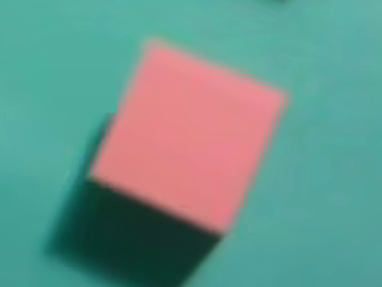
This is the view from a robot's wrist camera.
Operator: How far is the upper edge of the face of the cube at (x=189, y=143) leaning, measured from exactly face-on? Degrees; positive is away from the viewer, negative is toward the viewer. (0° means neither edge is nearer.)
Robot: 5
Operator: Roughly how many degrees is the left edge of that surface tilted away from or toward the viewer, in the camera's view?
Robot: 3 deg away
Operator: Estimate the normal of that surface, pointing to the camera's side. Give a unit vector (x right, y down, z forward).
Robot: [-0.05, -0.09, -1.00]
